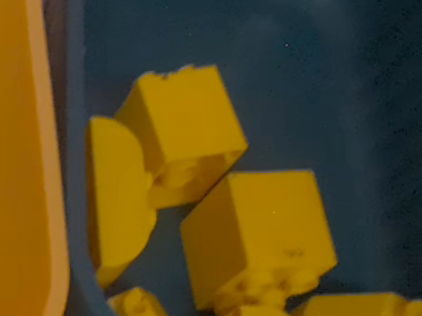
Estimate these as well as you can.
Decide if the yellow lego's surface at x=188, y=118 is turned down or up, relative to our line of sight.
Up.
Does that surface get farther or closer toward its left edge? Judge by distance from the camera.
Closer.
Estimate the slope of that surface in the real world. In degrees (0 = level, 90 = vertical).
0°.
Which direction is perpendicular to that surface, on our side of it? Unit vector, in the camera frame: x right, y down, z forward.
[0.46, -0.57, -0.68]
